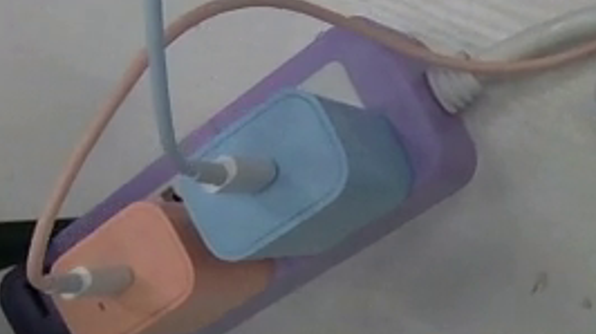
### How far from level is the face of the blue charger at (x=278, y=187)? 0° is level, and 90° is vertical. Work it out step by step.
Normal (right, down, forward): [-0.38, -0.13, -0.92]
Up: [-0.49, -0.08, -0.87]
Result: 7°

